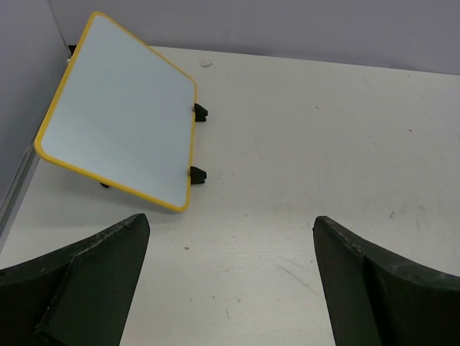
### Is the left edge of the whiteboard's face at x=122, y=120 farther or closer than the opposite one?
closer

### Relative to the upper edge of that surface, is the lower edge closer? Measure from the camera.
yes

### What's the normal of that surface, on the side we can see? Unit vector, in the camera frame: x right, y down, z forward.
[0.71, -0.42, -0.56]

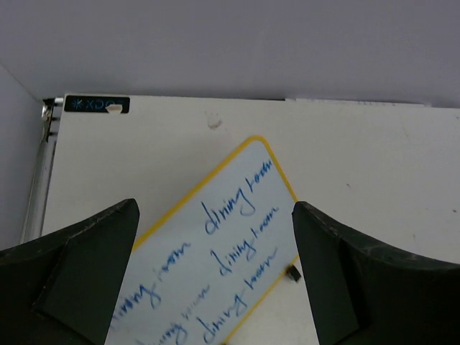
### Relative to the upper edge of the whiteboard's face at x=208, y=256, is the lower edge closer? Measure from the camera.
no

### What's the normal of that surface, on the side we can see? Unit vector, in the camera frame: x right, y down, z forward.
[0.54, 0.19, -0.82]

